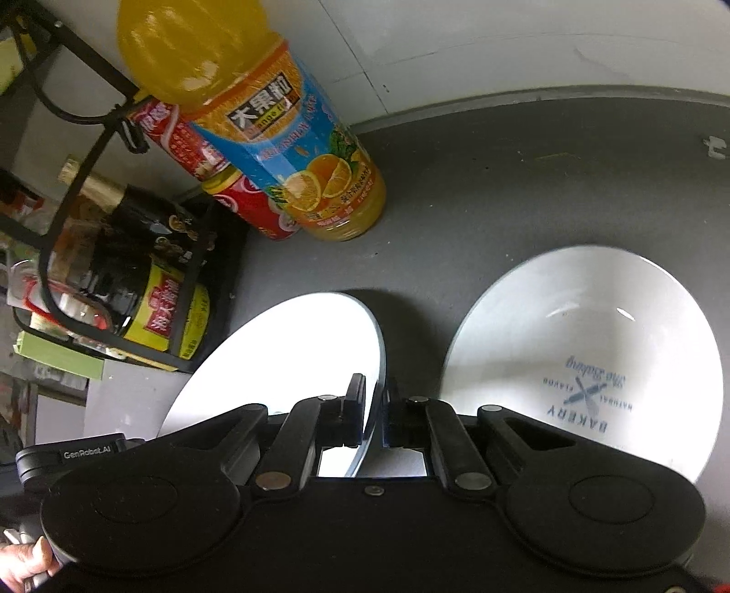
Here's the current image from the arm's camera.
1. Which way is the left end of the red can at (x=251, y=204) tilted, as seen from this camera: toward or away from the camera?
Toward
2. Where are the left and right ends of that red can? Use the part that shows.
(x=212, y=171) and (x=291, y=238)
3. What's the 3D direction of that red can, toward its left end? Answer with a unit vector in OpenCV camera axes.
x=-0.44, y=-0.38, z=-0.81
